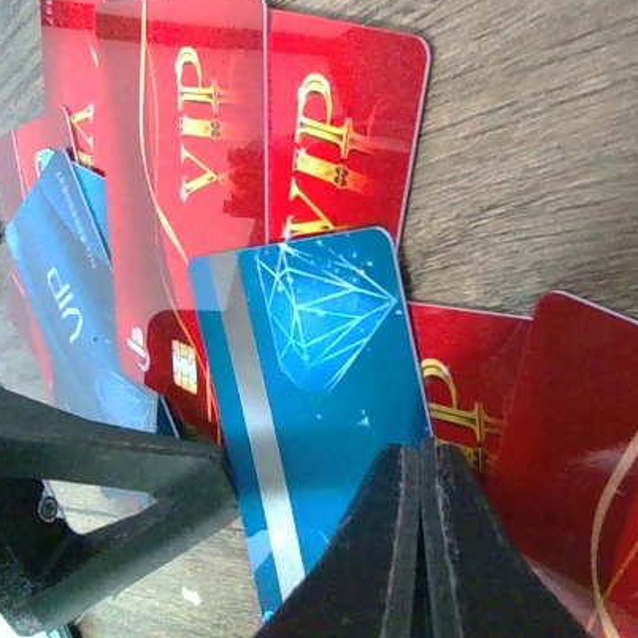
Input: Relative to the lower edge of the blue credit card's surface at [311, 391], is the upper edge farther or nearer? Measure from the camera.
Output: nearer
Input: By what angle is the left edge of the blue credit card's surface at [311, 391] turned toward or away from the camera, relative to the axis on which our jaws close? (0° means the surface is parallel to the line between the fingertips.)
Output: away from the camera by 34°
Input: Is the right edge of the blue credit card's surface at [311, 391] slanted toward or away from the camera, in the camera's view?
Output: toward the camera
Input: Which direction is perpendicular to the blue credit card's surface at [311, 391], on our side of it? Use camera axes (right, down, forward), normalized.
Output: (-0.67, 0.26, -0.69)
